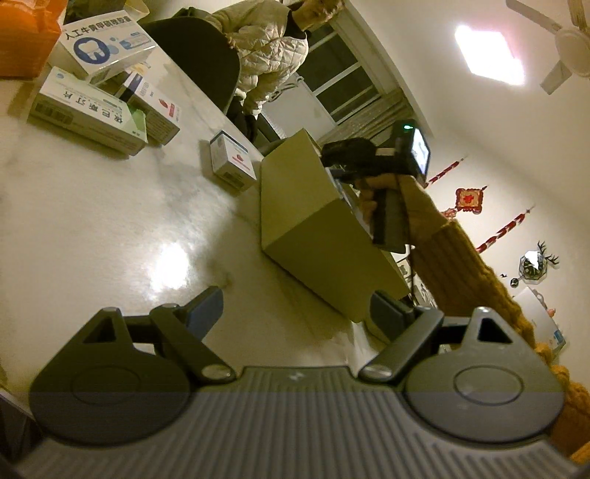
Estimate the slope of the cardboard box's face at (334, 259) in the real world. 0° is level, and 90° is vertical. 89 degrees
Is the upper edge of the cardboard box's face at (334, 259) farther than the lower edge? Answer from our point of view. no
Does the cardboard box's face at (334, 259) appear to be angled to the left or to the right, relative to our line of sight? to the right
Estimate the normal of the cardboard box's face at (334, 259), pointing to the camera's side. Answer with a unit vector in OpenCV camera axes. (0.09, 0.63, -0.77)
